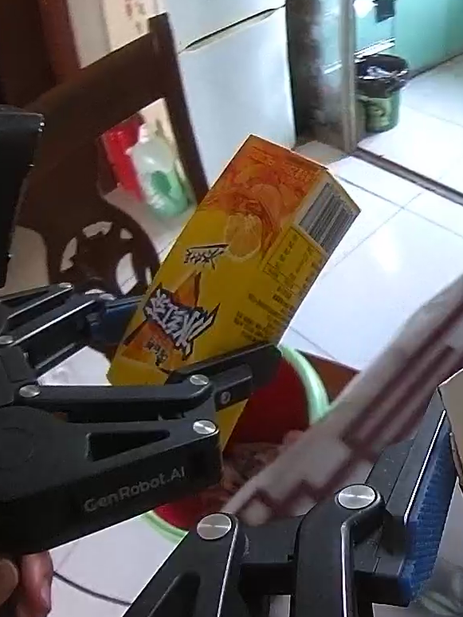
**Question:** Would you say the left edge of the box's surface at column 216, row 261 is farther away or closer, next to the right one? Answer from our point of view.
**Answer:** farther away

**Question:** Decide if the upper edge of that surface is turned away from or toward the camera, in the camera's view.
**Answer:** away from the camera

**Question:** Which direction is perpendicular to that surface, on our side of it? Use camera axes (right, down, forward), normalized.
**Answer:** x=-0.59, y=-0.32, z=-0.74

